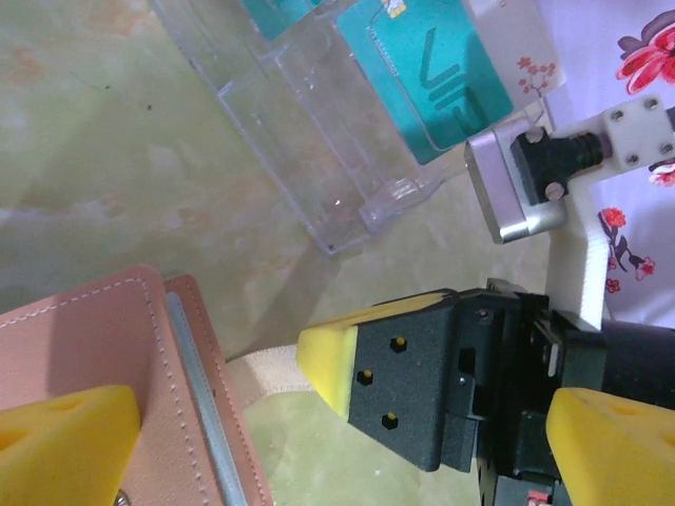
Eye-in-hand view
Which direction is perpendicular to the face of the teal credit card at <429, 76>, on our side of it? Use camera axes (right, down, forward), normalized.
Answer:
x=-0.08, y=0.36, z=-0.93
